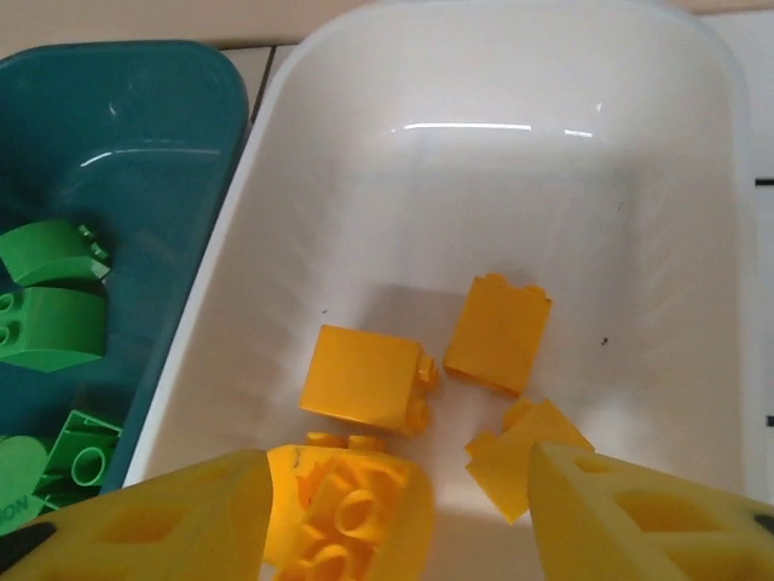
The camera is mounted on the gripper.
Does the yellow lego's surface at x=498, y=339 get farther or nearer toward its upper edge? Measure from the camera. farther
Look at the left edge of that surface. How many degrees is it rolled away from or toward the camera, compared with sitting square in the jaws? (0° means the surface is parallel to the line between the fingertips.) away by 8°
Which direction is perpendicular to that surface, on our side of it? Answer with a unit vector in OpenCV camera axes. [-0.16, -0.36, -0.92]
